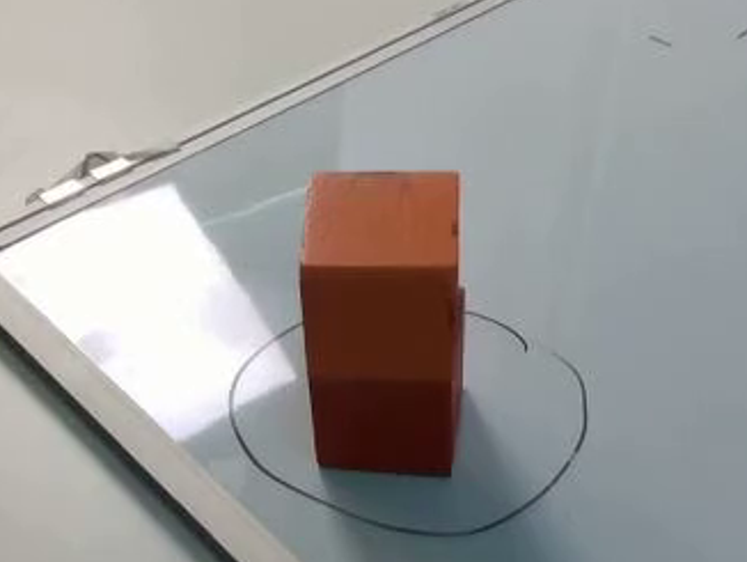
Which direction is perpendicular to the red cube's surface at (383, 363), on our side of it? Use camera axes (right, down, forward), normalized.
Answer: (-0.04, 0.68, -0.73)
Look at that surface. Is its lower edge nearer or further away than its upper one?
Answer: Further away.
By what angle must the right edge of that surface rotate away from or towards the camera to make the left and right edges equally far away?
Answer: Turn it away from the camera by 3 degrees.
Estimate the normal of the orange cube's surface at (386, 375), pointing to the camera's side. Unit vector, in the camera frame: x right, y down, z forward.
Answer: (-0.04, 0.68, -0.73)
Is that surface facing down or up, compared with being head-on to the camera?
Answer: Down.
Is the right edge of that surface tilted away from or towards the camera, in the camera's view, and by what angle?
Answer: Towards the camera by 3 degrees.
